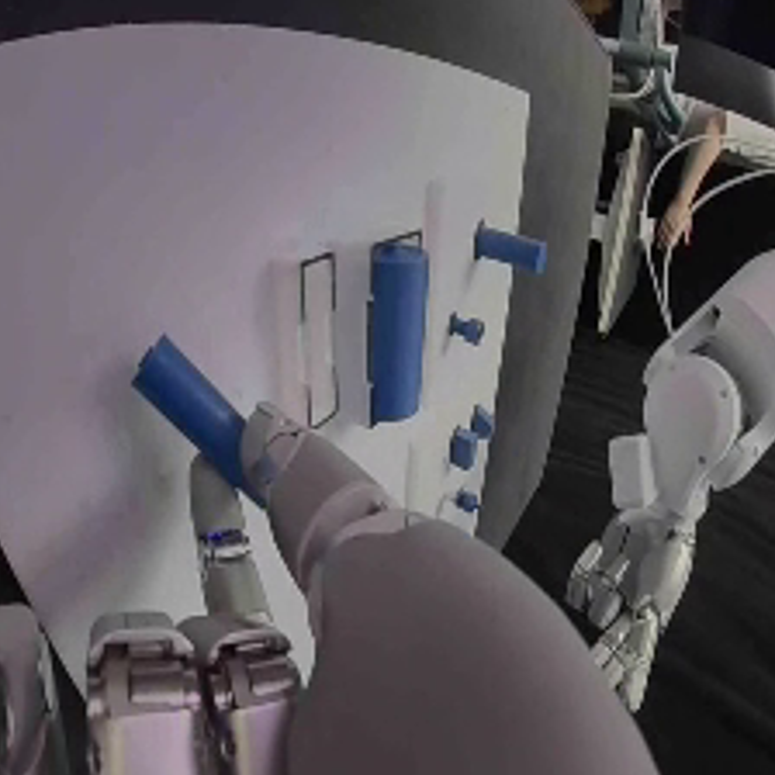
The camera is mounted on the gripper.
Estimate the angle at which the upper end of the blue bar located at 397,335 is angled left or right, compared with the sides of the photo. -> right by 2°
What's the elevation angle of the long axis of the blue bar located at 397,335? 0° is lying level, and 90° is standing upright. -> 1°
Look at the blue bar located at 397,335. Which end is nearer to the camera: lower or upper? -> upper
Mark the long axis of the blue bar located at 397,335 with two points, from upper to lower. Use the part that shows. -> 400,243 and 394,425
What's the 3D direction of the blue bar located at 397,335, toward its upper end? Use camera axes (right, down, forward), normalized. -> [0.04, -0.93, -0.37]
